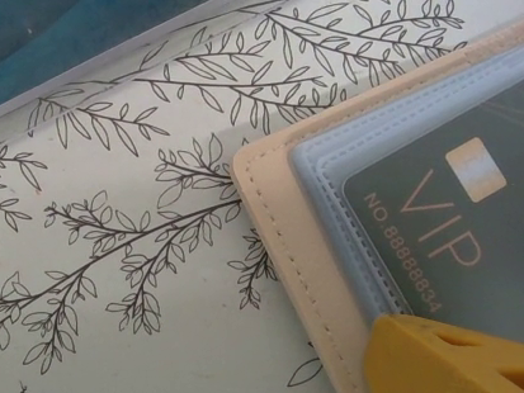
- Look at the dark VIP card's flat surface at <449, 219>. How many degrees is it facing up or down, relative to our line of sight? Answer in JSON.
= {"direction": "up", "degrees": 1}
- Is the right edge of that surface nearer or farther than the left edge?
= Farther.
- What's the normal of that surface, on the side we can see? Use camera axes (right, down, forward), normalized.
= x=0.25, y=-0.05, z=-0.97
